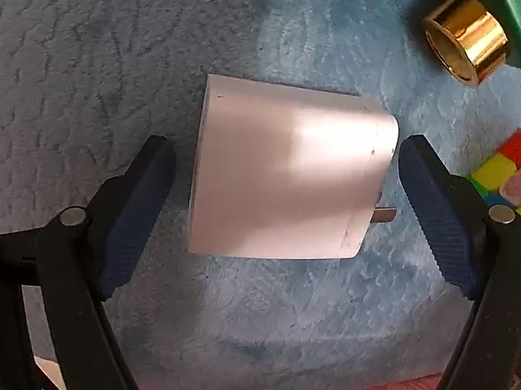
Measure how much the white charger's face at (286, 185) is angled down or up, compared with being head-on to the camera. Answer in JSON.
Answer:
{"direction": "down", "degrees": 30}
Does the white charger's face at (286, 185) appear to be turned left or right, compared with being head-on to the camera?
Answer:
Right.
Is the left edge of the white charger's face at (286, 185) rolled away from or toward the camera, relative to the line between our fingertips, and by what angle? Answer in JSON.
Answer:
{"direction": "toward", "degrees": 10}
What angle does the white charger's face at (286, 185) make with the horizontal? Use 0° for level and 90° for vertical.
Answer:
0°.
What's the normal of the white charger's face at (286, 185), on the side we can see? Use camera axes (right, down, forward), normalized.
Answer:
x=0.13, y=0.52, z=-0.84
